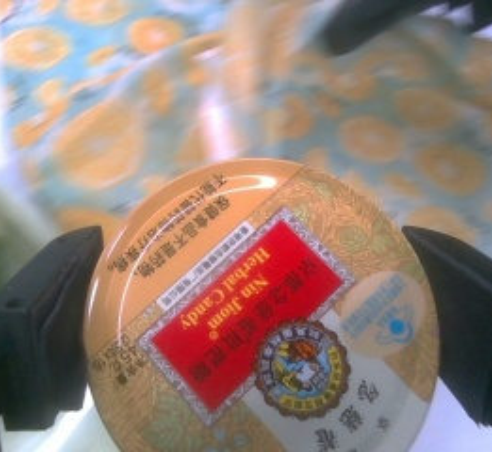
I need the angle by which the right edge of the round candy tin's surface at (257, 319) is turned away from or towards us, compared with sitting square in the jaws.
1° away from us
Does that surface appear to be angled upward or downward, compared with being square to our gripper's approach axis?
Upward
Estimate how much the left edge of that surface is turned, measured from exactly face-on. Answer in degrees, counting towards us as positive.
8
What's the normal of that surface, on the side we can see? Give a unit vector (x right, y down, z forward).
[0.11, -0.18, -0.98]
